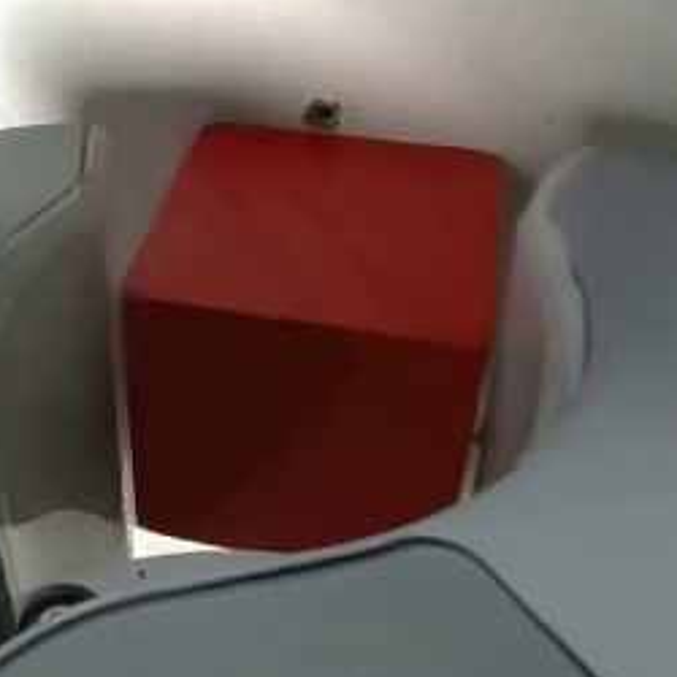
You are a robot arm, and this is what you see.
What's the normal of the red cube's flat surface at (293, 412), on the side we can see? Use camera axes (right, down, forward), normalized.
[-0.12, 0.54, -0.84]
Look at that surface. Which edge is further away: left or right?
The left edge
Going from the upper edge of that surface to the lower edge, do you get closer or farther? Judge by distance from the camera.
Farther
